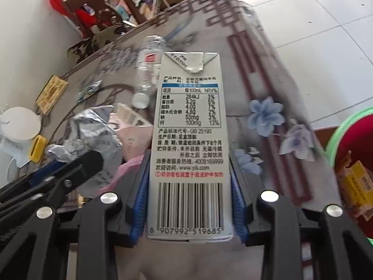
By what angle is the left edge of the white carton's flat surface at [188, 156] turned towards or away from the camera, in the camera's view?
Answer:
Away by 4°.
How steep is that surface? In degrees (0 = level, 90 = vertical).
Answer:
24°.
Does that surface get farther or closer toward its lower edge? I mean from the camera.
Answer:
Closer.
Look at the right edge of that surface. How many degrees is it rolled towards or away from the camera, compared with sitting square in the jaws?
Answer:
Towards by 3°.
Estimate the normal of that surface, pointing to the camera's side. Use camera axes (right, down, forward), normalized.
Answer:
(-0.07, -0.39, -0.92)
